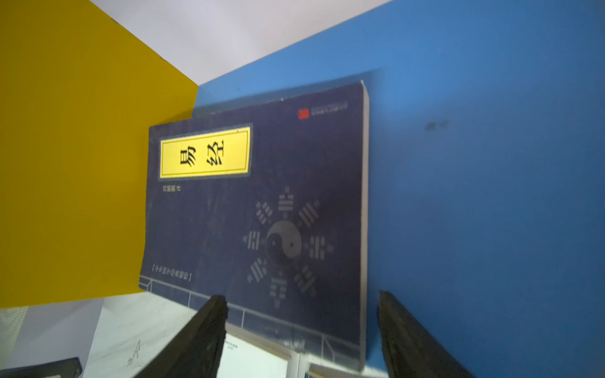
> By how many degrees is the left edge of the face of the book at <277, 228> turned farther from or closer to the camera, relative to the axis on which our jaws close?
29° farther
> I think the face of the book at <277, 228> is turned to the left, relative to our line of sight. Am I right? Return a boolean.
True
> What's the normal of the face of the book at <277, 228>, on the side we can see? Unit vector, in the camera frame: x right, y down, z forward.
x=-0.46, y=-0.19, z=-0.87
